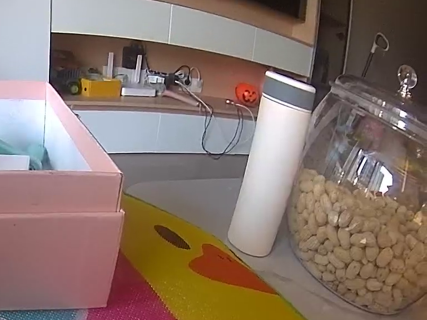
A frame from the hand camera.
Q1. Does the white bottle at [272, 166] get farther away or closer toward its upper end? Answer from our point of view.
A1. closer

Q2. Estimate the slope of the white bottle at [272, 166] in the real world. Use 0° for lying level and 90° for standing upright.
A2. 89°

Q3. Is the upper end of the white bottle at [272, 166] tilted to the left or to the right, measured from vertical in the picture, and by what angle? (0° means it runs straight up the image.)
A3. right by 14°

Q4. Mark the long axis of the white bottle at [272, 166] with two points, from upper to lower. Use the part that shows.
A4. [290, 77] and [246, 253]

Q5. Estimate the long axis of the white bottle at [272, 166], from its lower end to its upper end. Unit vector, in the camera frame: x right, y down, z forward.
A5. [0.22, -0.93, -0.29]

